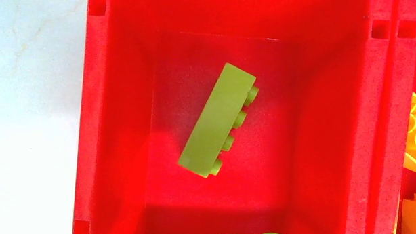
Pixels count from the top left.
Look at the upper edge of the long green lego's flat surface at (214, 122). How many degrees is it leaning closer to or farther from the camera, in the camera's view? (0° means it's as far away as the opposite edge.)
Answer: farther by 4°
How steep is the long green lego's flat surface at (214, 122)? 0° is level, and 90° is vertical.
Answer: 2°
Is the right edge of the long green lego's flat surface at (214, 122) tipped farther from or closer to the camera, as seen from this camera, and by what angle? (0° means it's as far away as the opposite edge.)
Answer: farther by 2°
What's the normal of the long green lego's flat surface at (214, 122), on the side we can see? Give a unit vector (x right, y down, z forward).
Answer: x=0.01, y=-0.08, z=-1.00
